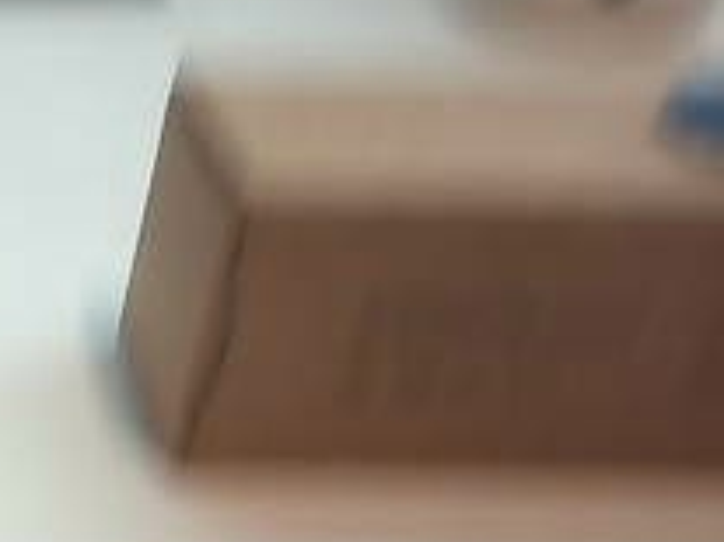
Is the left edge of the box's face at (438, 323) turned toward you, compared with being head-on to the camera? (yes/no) yes
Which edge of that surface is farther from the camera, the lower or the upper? lower
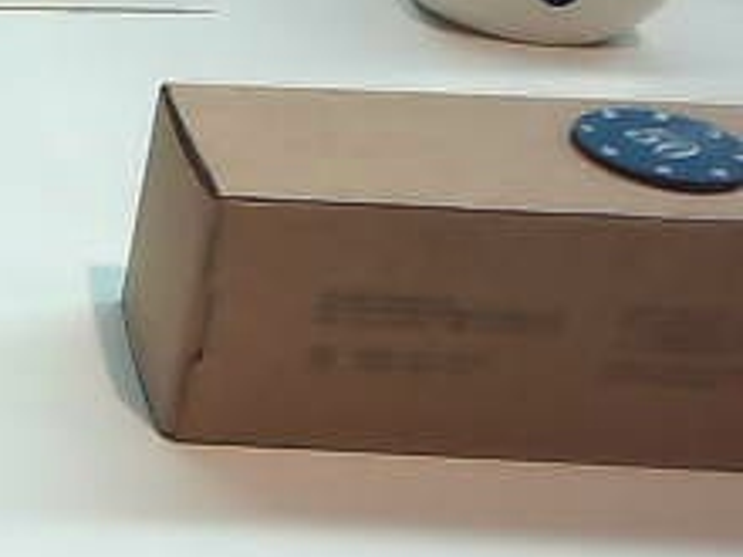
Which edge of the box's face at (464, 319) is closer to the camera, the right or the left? left
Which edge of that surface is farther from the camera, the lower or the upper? lower
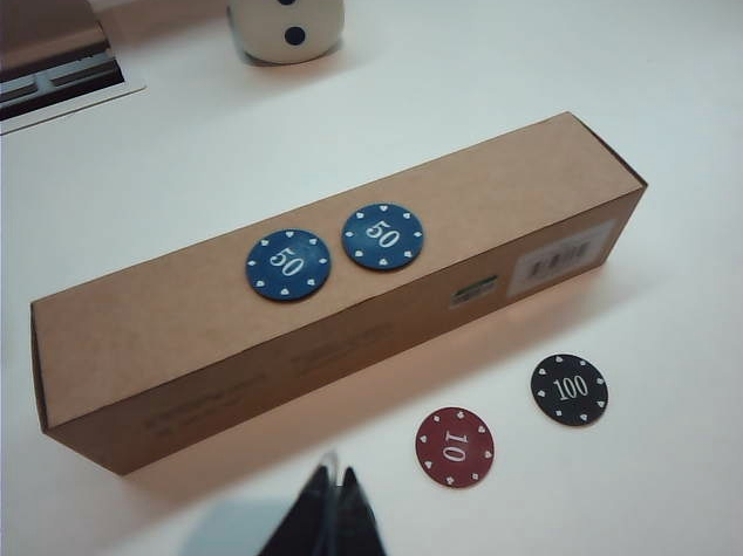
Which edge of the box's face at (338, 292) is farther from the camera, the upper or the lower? upper
